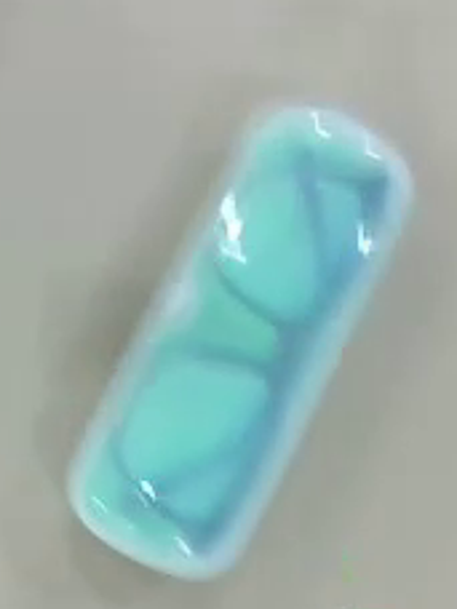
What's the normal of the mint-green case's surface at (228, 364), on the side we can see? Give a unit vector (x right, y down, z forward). x=0.19, y=-0.09, z=-0.98
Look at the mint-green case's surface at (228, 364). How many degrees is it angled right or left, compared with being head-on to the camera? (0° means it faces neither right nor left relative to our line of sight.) 11° right
